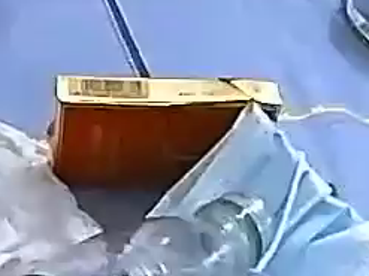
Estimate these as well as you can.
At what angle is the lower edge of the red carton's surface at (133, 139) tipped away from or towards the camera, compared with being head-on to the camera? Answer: away by 43°
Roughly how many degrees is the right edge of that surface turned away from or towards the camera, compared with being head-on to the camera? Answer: away by 6°
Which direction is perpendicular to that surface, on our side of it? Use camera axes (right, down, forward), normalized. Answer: x=0.12, y=0.67, z=-0.73
